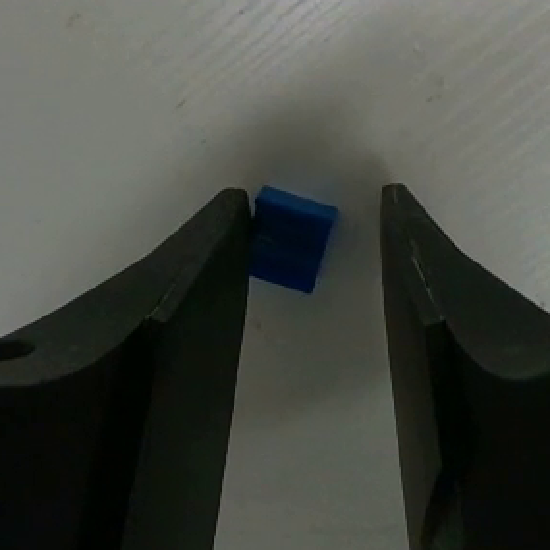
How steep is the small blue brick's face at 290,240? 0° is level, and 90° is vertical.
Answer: 1°
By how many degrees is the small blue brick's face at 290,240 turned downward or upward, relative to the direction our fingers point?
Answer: 42° up
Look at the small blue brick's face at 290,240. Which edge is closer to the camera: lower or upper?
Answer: upper
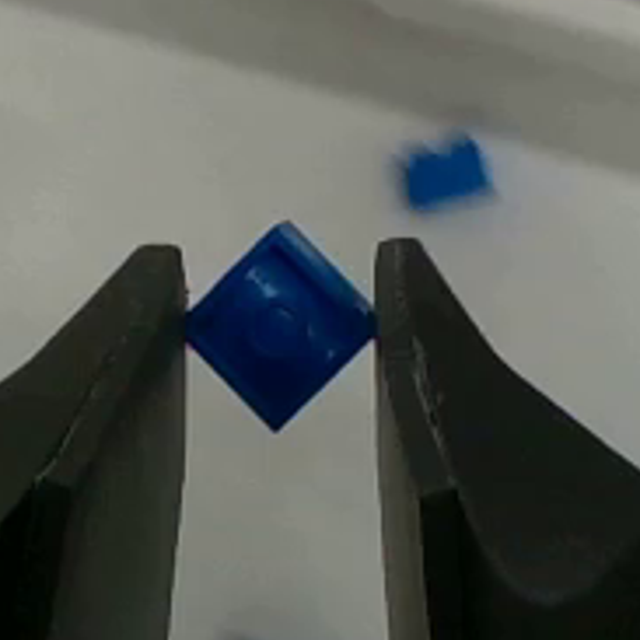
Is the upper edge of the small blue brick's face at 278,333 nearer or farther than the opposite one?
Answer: nearer
